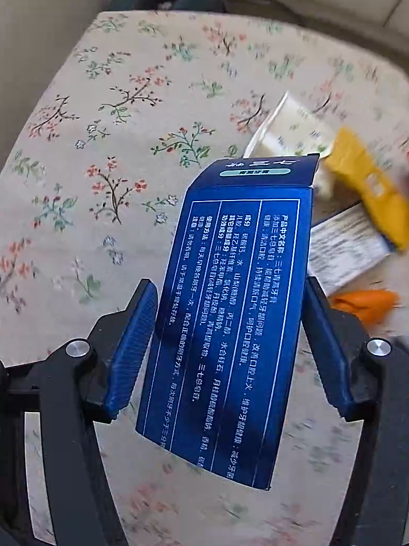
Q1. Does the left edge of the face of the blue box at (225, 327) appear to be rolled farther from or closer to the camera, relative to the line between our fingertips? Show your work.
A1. Normal (right, down, forward): x=-0.45, y=-0.35, z=-0.82
Line between the fingertips: x=1.00, y=0.01, z=-0.06
Result: farther from the camera

